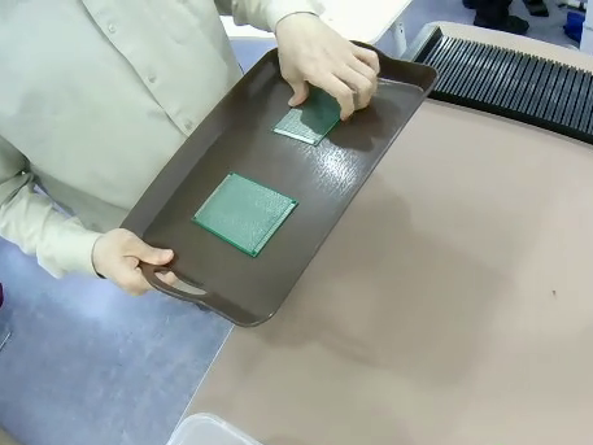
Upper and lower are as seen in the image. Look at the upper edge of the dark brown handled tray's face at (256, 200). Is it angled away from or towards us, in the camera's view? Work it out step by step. Normal (right, down, forward): x=-0.33, y=-0.52, z=-0.79
Result: away from us
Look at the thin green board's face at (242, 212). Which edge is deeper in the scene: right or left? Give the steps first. Normal (right, down, forward): x=-0.32, y=-0.53, z=-0.79
Result: the left edge
